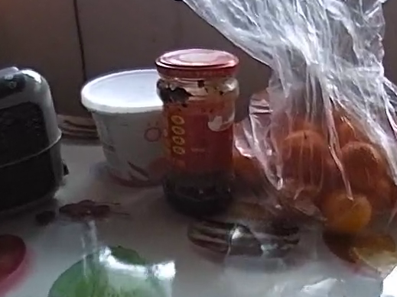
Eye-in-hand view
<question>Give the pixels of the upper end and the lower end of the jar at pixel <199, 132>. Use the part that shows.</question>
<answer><197, 49> and <199, 215></answer>
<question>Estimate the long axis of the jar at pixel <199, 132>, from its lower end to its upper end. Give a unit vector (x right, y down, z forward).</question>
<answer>[0.00, -0.90, -0.43]</answer>
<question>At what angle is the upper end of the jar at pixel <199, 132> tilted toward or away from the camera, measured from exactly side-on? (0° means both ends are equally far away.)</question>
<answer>24 deg toward</answer>
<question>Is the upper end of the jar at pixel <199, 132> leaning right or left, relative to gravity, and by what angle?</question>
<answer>1 deg right</answer>
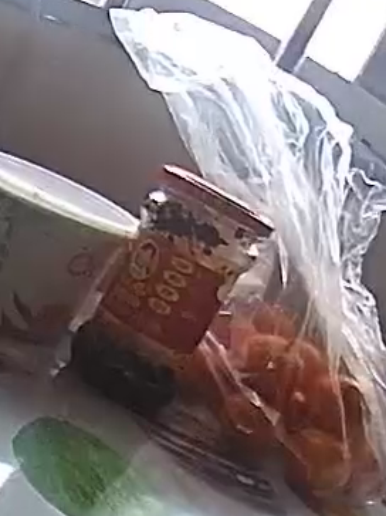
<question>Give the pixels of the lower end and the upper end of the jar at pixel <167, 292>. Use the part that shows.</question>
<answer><109, 395> and <224, 190></answer>
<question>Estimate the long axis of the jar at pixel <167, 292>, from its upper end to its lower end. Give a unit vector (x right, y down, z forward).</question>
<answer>[-0.49, 0.86, 0.13]</answer>
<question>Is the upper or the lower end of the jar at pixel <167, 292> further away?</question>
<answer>Lower</answer>
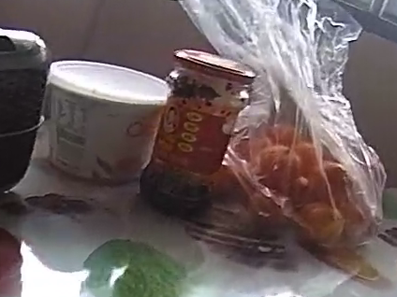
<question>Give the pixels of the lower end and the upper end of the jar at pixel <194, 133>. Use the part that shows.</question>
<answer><172, 214> and <215, 54></answer>
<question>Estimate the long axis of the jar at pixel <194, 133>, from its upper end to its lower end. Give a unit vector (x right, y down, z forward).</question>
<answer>[-0.25, 0.92, 0.31]</answer>
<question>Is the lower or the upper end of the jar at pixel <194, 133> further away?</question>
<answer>Lower</answer>
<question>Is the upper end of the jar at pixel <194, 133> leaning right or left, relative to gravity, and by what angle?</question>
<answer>1 deg left</answer>
